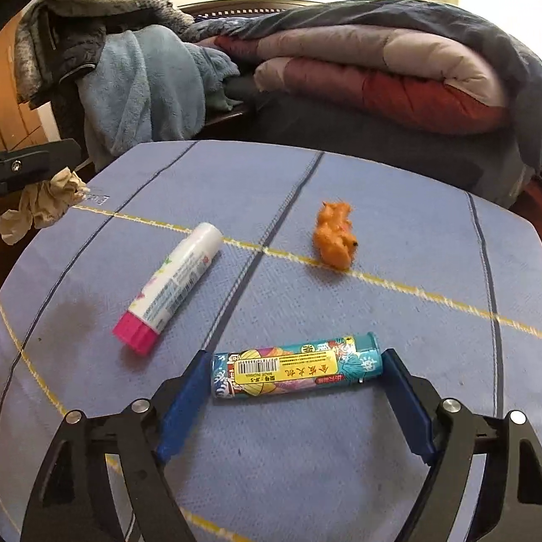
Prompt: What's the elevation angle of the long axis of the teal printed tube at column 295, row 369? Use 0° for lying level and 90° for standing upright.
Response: 1 degree

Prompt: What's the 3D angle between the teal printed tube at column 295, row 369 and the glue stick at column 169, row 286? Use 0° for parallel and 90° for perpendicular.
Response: 57 degrees

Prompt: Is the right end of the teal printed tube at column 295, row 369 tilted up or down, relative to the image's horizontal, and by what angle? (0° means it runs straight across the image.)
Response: 8 degrees up

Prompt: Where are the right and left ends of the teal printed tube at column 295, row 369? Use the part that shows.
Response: column 381, row 353 and column 209, row 378

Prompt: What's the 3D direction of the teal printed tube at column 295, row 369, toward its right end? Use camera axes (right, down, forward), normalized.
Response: (0.99, -0.13, -0.03)

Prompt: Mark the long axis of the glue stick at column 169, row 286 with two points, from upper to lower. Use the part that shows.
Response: column 217, row 229 and column 126, row 346

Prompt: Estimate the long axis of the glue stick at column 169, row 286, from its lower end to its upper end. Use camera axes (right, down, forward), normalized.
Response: (0.46, -0.72, 0.52)

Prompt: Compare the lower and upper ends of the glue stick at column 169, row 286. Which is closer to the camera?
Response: lower

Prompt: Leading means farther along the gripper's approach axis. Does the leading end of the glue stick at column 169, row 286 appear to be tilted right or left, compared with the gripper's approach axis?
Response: right

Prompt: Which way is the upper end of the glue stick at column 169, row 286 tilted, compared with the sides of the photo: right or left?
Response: right

